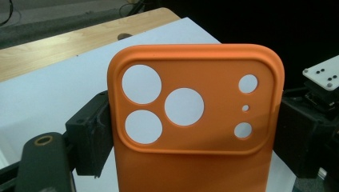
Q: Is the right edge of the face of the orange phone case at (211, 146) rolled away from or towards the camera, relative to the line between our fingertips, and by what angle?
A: towards by 2°
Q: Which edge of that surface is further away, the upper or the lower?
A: lower
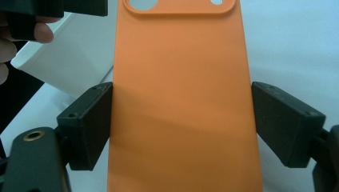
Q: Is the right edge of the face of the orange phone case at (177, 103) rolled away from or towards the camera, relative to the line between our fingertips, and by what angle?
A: towards by 2°
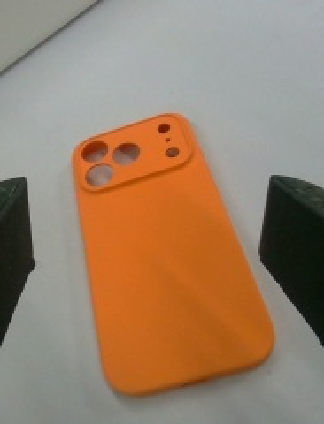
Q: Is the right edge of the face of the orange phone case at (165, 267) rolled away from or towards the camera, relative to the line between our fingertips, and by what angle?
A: towards by 15°
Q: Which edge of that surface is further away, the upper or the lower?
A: upper
